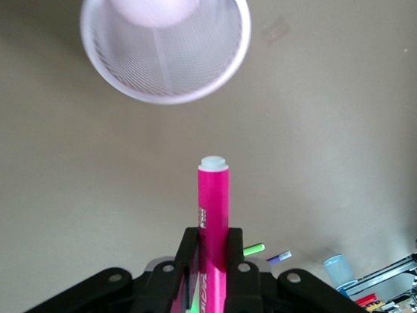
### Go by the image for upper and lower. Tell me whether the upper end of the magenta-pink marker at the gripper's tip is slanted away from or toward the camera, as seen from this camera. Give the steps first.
Ends: upper 213,156; lower 213,312
Axis, lower to upper (right, down, forward): (0.00, -0.98, -0.20)
Result: Toward.

